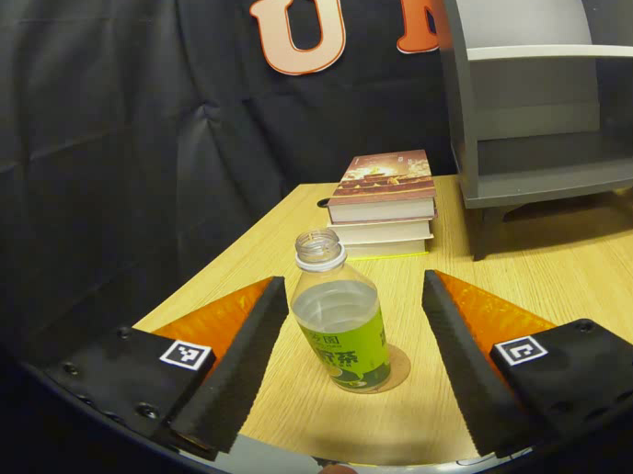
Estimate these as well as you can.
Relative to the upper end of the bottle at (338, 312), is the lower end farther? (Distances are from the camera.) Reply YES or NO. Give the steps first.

Ends: lower (371, 389); upper (310, 231)
Axis, upper to lower (right, down, forward): (0.24, 0.90, 0.35)
Result: YES

